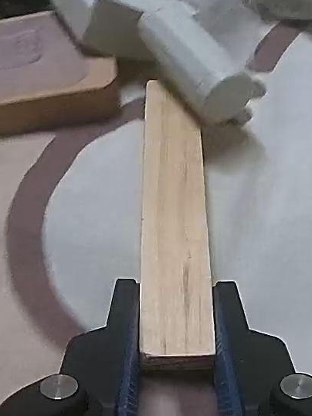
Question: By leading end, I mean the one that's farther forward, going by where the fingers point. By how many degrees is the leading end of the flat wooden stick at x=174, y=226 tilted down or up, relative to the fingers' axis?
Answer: 34° up

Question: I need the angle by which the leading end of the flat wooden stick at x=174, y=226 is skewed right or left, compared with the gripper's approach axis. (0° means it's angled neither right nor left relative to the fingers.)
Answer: 1° left

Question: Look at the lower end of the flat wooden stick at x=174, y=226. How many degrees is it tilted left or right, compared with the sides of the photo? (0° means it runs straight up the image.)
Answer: 1° right

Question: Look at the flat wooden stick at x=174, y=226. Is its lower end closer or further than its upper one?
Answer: closer

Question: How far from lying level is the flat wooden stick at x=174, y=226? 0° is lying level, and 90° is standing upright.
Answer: 0°

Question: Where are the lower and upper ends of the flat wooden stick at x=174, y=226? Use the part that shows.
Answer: x=177, y=371 and x=171, y=80

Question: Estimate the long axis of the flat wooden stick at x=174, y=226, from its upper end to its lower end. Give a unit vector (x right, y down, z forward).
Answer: (-0.01, 0.80, -0.61)

